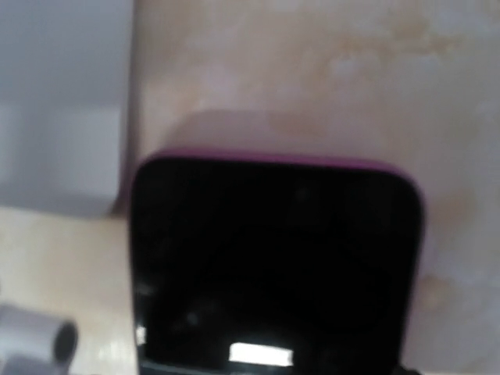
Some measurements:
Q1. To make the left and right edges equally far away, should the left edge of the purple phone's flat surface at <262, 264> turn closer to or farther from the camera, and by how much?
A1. Turn it 9 degrees closer to the camera.

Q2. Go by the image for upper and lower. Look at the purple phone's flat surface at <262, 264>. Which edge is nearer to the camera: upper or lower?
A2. Upper.

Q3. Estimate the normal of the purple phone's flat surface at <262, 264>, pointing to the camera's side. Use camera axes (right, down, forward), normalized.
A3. x=-0.17, y=0.15, z=-0.97

